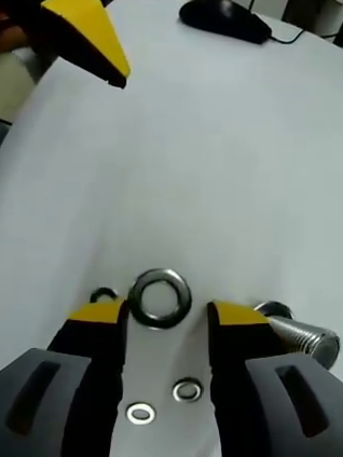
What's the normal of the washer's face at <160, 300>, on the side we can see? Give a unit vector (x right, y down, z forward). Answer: [0.02, -0.20, -0.98]
